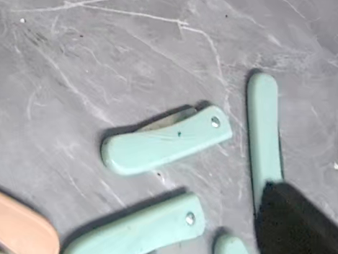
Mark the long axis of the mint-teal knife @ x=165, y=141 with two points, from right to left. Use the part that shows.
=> x=227, y=117 and x=103, y=164
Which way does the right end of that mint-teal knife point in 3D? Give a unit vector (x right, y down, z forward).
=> [0.78, -0.29, 0.56]
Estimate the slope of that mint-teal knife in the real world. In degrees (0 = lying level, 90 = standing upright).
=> 1°.
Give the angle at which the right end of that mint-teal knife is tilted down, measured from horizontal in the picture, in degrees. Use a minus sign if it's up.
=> -21
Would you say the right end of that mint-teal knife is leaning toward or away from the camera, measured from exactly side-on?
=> Away.
